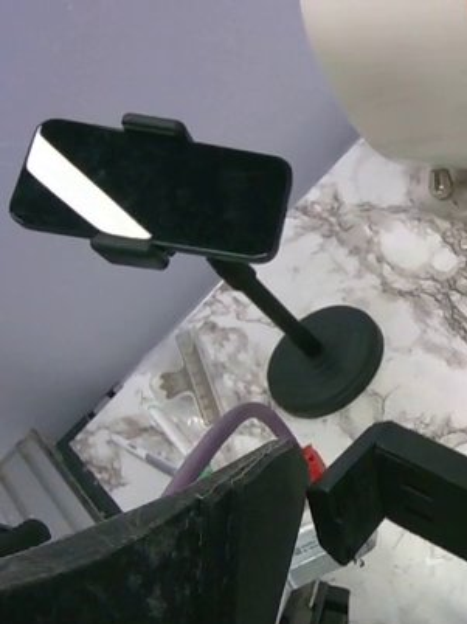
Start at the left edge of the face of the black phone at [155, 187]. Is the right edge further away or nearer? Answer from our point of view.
nearer
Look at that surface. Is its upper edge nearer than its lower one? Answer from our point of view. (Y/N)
N
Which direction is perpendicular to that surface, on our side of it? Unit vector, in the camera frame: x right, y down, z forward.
[-0.22, -0.32, -0.92]
